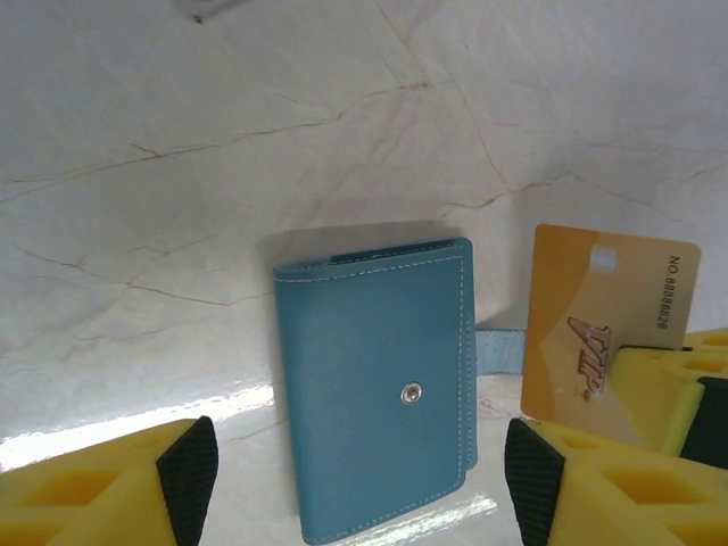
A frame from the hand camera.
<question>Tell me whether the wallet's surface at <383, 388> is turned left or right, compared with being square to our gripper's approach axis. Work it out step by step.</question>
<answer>Normal (right, down, forward): [0.42, 0.19, -0.89]
Fingers: [-0.02, -0.44, 0.90]
Result: right</answer>
